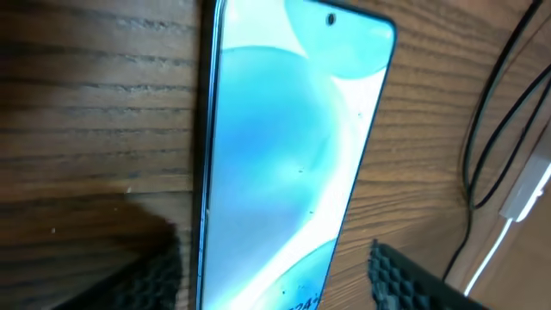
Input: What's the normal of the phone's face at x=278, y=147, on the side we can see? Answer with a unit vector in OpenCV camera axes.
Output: [0.56, 0.39, -0.73]
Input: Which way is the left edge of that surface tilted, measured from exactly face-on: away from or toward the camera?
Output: toward
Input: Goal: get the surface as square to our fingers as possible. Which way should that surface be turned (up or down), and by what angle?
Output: turn it up by 1 degree
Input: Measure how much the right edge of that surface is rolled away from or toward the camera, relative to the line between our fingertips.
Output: away by 34 degrees
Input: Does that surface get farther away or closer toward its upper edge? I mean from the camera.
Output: closer
